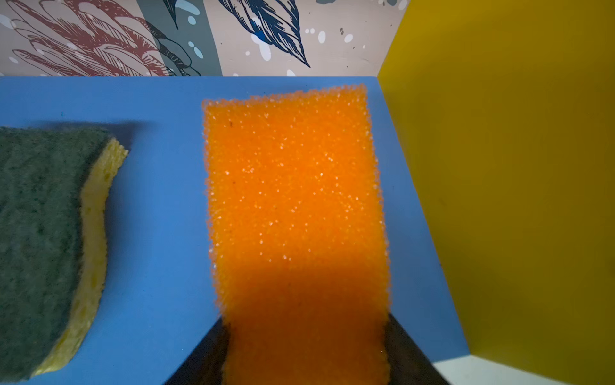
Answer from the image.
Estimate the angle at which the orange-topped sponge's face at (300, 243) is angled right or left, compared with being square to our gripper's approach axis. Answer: Left by 1 degree.
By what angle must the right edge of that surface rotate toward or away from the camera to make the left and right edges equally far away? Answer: Turn it away from the camera by 2 degrees.
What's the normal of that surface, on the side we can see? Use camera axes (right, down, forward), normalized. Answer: x=0.00, y=-0.13, z=-0.99
